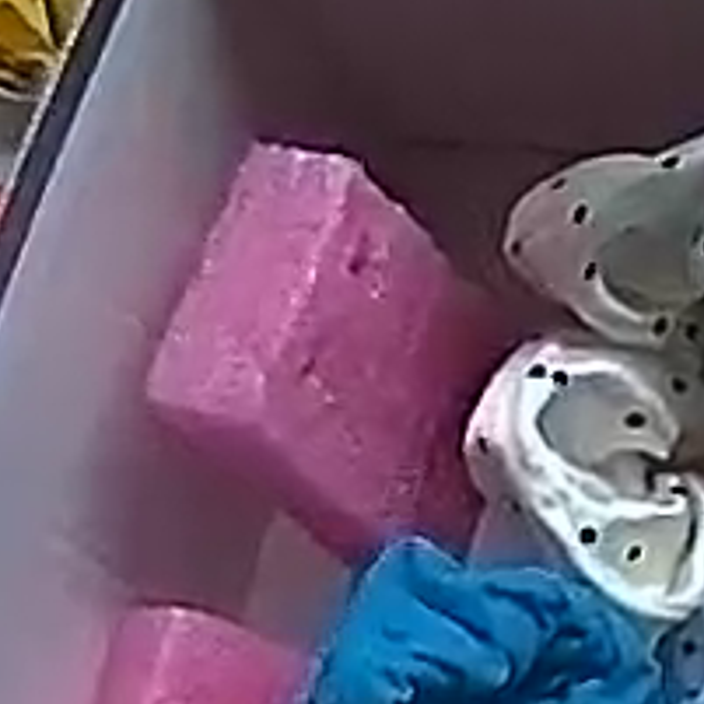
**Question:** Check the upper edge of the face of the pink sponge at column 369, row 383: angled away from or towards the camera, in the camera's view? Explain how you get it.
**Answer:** Normal (right, down, forward): x=0.79, y=0.14, z=-0.60
Result: towards the camera

